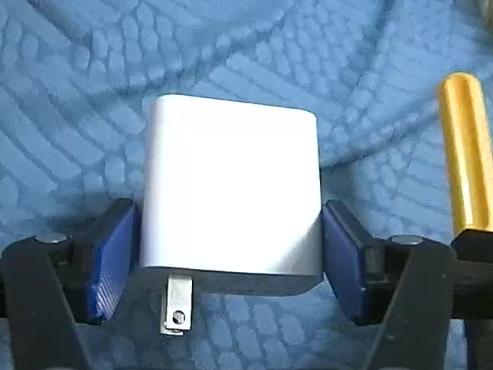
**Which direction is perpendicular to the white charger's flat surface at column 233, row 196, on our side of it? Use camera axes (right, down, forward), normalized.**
[0.18, -0.42, -0.89]

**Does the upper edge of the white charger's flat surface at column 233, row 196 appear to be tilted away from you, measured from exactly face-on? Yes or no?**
Yes.

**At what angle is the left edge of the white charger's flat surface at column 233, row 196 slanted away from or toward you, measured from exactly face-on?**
10 deg toward.

